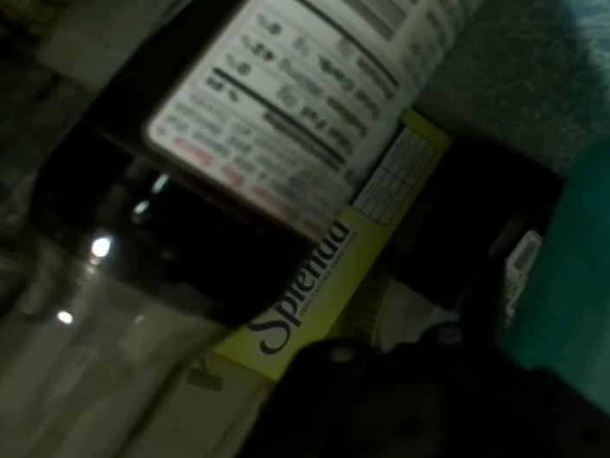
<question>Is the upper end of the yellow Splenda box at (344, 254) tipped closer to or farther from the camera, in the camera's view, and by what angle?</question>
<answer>5 deg closer to the camera.</answer>
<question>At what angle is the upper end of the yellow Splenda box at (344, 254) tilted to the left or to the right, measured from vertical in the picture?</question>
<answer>36 deg to the right.</answer>
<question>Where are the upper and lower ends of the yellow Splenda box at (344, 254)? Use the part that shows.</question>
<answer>(438, 128) and (240, 395)</answer>
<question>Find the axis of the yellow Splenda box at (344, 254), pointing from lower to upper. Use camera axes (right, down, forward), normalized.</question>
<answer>[0.58, -0.81, -0.08]</answer>
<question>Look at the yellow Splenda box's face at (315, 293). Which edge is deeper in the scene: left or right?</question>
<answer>The right edge.</answer>
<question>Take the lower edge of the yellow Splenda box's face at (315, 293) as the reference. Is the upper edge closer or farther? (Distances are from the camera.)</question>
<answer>Closer.</answer>
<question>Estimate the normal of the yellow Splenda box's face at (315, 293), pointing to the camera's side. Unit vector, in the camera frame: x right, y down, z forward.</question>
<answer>[0.24, 0.30, -0.92]</answer>
